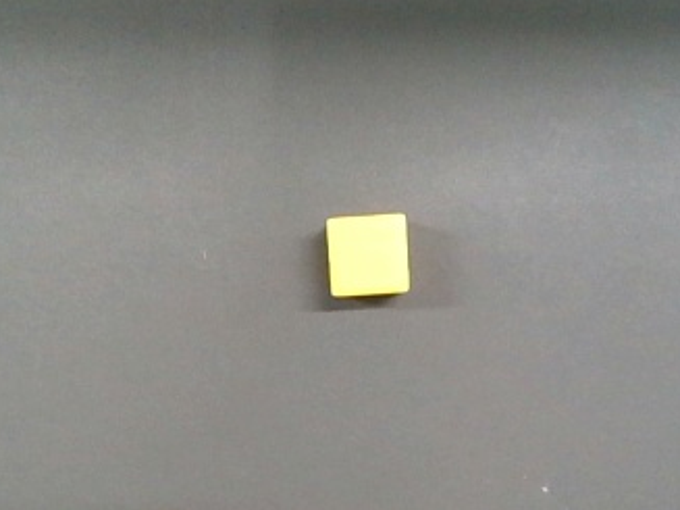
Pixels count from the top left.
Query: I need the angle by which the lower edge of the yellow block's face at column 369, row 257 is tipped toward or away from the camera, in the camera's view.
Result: 2° toward
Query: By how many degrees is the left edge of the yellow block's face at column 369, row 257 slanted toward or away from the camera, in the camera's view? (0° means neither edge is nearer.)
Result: 2° toward
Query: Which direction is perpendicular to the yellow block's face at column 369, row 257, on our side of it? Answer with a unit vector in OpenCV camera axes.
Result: [0.00, -0.05, -1.00]
